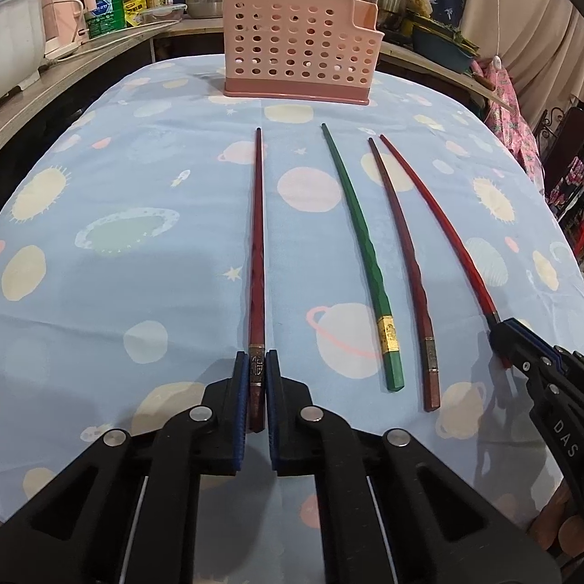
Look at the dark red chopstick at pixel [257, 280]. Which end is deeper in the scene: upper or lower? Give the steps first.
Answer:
Ends: upper [258, 128]; lower [256, 432]
Axis, lower to upper (right, down, forward): (-0.05, -0.87, 0.48)
Result: The upper end.
